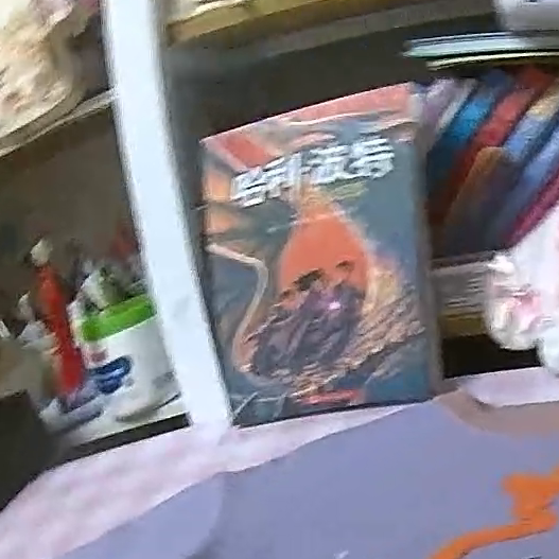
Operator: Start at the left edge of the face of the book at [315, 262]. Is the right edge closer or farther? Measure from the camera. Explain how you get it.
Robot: Normal (right, down, forward): x=-0.47, y=0.03, z=-0.88
Result: Closer
